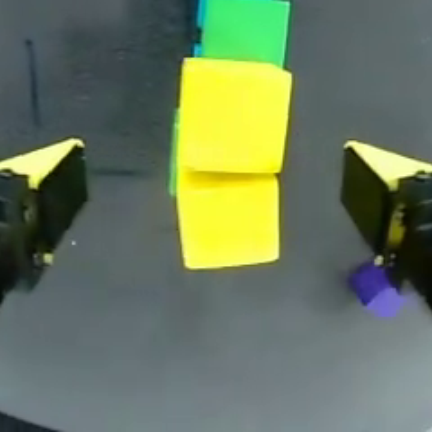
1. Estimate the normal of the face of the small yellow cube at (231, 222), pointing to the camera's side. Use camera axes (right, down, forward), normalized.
x=0.07, y=0.45, z=-0.89
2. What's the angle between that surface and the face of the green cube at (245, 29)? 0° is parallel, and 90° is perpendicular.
6°
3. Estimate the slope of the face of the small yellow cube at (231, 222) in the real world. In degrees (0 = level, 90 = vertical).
4°
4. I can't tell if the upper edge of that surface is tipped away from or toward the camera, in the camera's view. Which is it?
toward
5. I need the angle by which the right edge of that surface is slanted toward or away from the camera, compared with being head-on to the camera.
7° away
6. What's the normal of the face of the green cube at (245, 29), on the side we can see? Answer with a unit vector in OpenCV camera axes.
x=0.09, y=0.53, z=-0.84
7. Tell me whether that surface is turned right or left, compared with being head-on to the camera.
right
